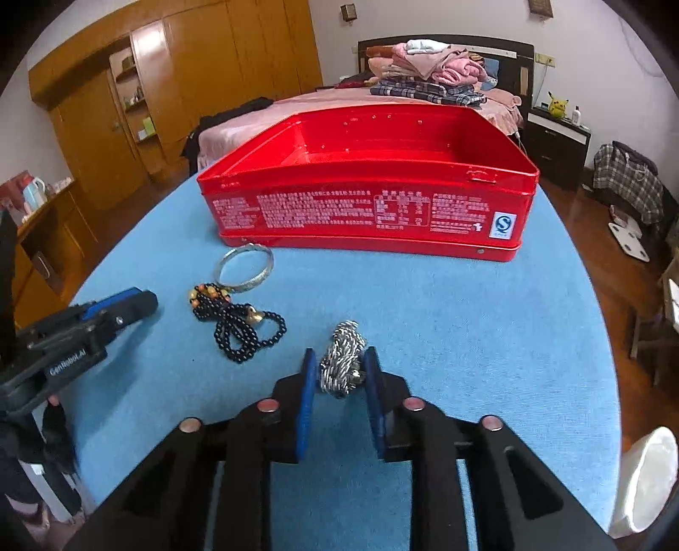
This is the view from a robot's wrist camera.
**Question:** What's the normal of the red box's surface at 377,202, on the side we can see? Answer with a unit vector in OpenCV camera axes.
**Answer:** (-0.23, 0.70, -0.67)

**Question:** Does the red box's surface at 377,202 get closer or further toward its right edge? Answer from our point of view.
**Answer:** Closer

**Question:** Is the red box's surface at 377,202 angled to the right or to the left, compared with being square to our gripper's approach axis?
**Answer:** To the left

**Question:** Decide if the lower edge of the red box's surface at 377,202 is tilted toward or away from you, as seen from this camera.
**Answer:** Away from me

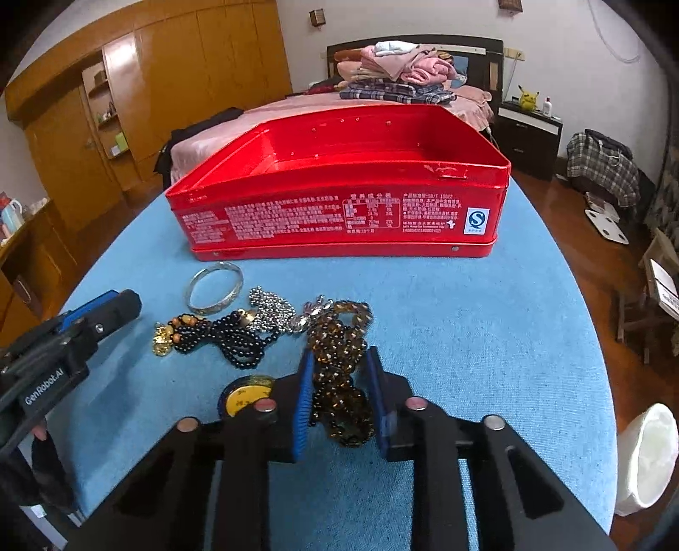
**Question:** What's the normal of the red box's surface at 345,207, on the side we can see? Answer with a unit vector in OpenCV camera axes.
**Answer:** (-0.13, 0.70, -0.70)

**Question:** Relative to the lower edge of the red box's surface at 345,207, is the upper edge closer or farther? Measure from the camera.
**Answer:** Closer

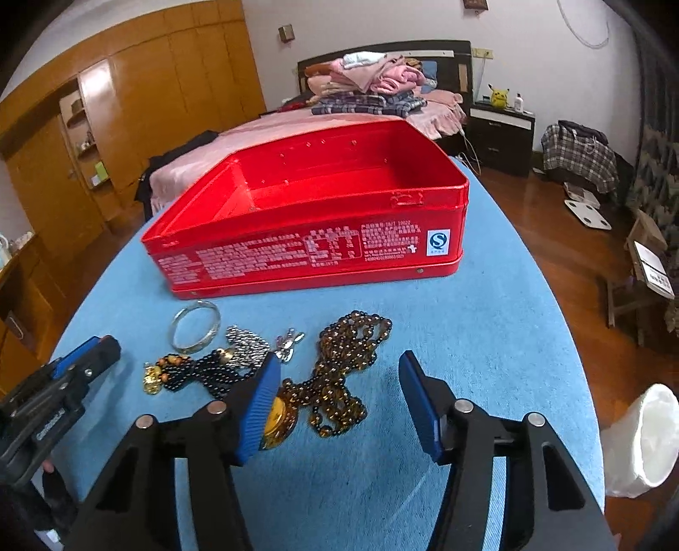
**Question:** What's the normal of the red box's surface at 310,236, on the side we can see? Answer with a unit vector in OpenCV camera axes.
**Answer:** (-0.04, 0.67, -0.74)

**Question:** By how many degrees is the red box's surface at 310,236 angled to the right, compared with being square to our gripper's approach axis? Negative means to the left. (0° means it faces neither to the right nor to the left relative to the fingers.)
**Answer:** -3

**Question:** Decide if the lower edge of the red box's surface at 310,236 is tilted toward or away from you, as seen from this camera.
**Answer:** Away from me

